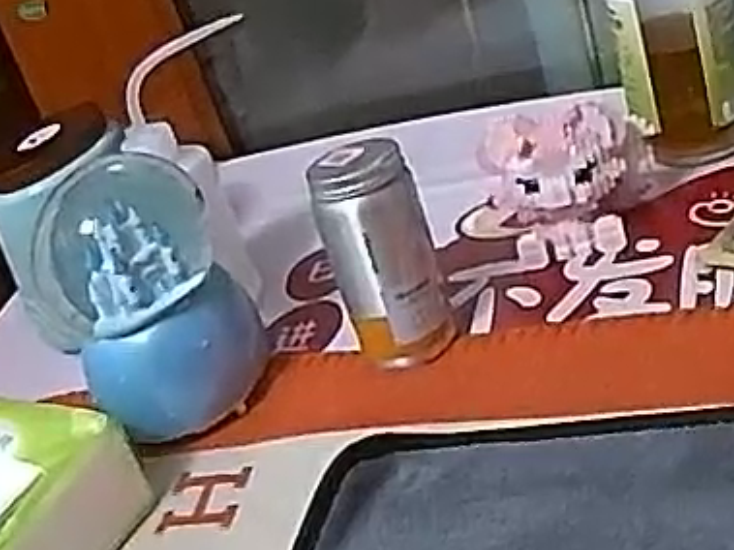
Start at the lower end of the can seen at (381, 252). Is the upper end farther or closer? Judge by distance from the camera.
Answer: Closer.
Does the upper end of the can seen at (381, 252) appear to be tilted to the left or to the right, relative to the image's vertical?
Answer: To the left.
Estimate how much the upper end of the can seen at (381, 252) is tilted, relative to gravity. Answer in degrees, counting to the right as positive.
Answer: 6
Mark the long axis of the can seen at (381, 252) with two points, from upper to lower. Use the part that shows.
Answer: (353, 140) and (410, 364)
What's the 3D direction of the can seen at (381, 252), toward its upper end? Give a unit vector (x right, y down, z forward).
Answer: (-0.25, -0.90, -0.36)
